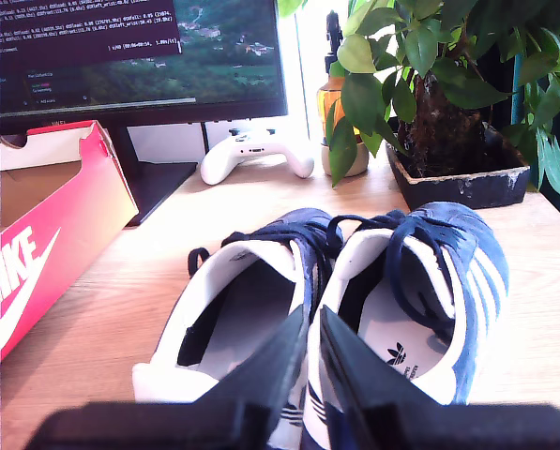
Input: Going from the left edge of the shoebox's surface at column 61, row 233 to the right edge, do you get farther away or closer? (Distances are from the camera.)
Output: farther away
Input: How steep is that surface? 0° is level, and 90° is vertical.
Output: 86°
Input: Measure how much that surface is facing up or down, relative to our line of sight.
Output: 2° down
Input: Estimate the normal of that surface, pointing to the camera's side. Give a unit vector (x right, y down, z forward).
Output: x=0.98, y=0.01, z=-0.18
